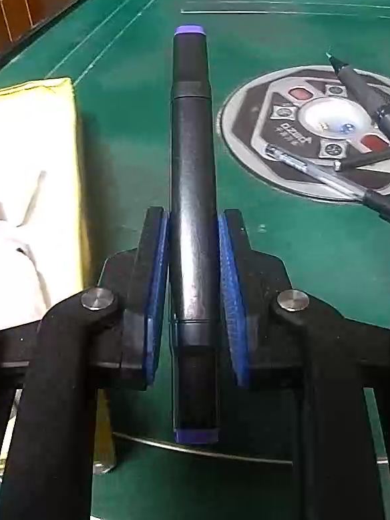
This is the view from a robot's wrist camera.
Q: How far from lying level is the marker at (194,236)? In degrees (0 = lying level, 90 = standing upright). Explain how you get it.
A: Ends: lower (197,443); upper (191,26)
Axis, upper to lower (right, down, forward): x=0.01, y=0.97, z=-0.26
Up: x=-0.08, y=-0.59, z=-0.80
Result: 22 degrees
